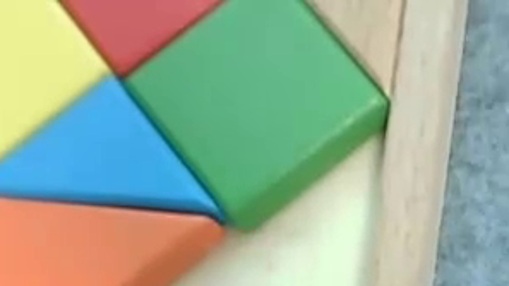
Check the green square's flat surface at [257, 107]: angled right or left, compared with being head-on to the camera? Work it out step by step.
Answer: Normal (right, down, forward): [-0.37, -0.43, -0.83]
Result: Left.
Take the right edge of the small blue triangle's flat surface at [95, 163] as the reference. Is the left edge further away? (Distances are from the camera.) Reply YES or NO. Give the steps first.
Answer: Normal (right, down, forward): [-0.38, -0.44, -0.82]
Result: YES
